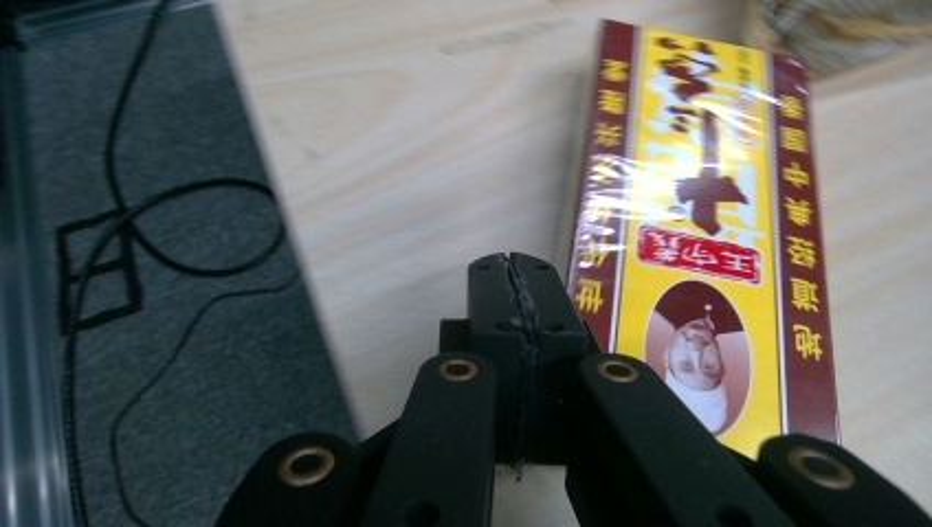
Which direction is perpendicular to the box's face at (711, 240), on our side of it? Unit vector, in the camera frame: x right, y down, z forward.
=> x=0.02, y=-0.34, z=-0.94
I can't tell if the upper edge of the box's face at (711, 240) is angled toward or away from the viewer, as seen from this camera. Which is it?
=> away
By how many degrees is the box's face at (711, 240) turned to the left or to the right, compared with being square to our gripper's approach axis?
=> right by 1°
